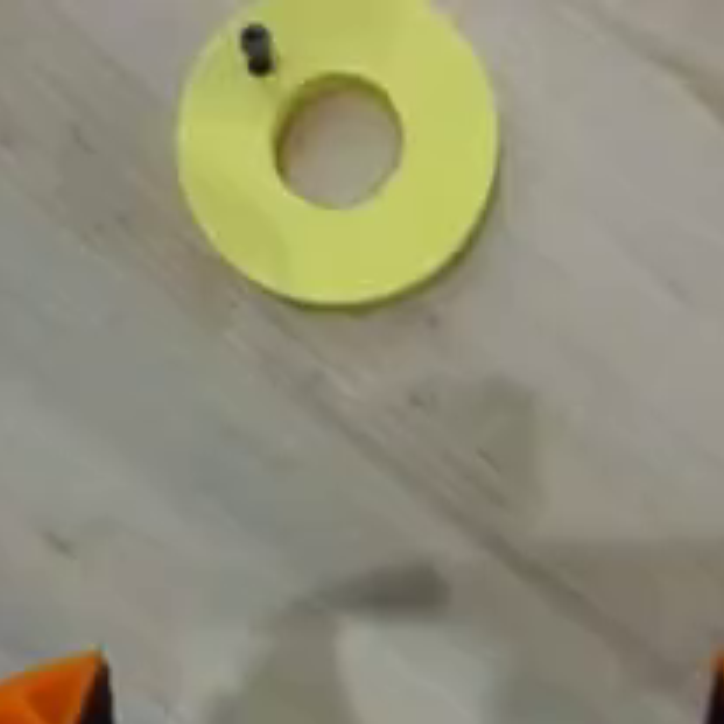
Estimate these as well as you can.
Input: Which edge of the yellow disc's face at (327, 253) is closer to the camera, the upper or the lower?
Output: The lower edge
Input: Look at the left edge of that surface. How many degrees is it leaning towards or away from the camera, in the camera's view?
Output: Away from the camera by 4°
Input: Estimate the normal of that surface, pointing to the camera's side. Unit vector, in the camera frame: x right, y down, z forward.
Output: x=-0.05, y=-0.11, z=-0.99
